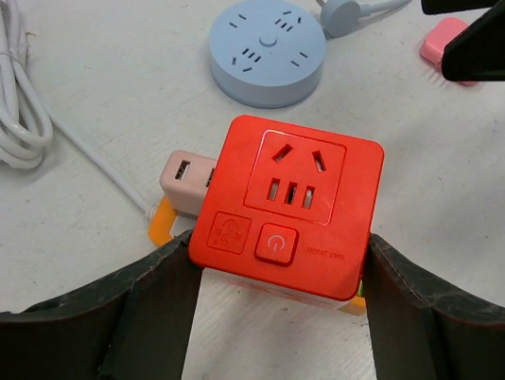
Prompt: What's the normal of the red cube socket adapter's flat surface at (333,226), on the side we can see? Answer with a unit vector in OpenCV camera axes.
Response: (-0.13, -0.34, -0.93)

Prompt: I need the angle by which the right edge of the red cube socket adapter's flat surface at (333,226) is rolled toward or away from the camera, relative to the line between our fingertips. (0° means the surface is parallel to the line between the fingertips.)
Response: 1° toward

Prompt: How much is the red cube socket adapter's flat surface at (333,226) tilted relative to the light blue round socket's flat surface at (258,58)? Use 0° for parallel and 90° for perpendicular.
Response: 8°

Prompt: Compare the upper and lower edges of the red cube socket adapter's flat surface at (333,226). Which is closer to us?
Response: lower

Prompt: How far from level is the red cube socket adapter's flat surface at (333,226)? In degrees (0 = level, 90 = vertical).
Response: 8°

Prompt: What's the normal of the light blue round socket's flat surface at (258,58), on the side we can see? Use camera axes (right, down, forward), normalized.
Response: (-0.01, -0.41, -0.91)

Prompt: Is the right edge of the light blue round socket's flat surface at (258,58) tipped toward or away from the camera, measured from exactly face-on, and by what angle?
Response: 1° away

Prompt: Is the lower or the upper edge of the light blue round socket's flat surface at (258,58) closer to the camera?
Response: lower

